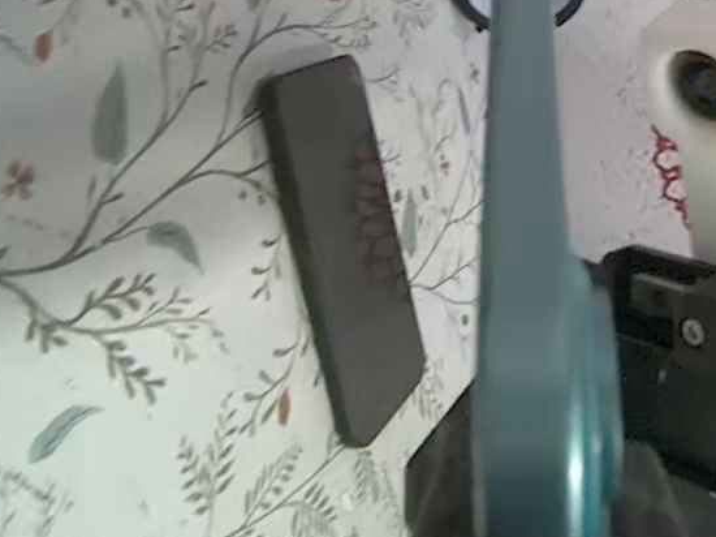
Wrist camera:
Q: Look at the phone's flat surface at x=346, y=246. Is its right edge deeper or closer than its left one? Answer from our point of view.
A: Deeper
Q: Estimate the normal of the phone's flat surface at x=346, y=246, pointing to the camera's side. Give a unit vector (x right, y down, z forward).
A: (0.84, -0.10, -0.53)
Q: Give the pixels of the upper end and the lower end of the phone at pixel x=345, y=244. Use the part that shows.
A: x=306, y=64 and x=386, y=437
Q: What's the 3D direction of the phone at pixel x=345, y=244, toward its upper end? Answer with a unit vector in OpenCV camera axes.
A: (-0.25, -0.94, -0.21)
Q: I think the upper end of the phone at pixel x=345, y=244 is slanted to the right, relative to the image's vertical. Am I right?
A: No
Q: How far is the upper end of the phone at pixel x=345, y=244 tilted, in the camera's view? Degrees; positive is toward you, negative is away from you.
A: 11
